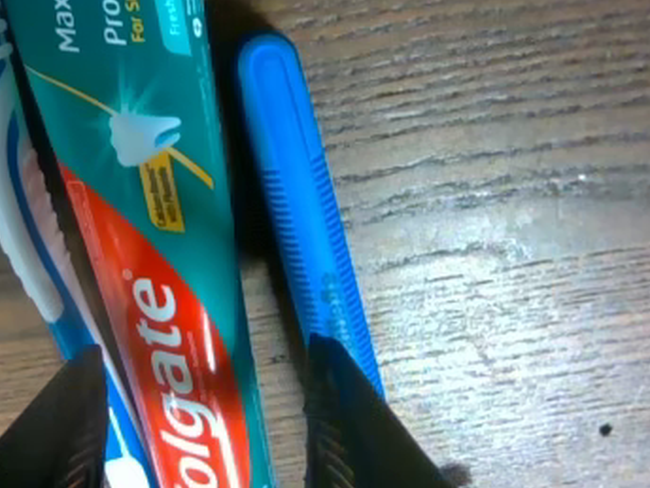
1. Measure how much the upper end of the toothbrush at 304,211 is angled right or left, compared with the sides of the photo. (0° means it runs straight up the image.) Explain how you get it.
Ends: upper 255,37; lower 358,400
Result: 16 deg left
